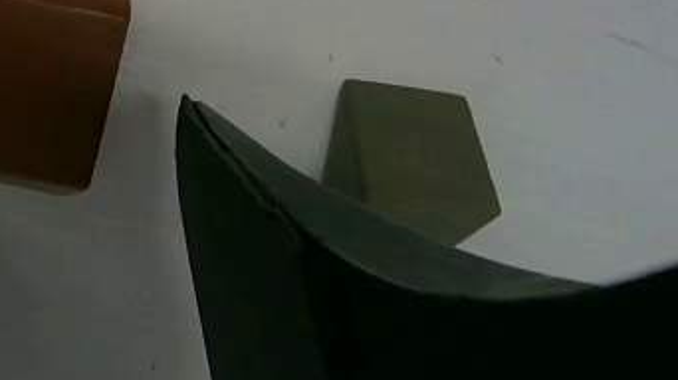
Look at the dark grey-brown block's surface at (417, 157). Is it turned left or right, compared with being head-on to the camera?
right
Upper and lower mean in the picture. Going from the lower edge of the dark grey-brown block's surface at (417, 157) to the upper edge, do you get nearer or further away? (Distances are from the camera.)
further away
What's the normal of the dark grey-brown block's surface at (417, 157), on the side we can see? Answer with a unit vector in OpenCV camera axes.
(0.41, -0.46, -0.79)
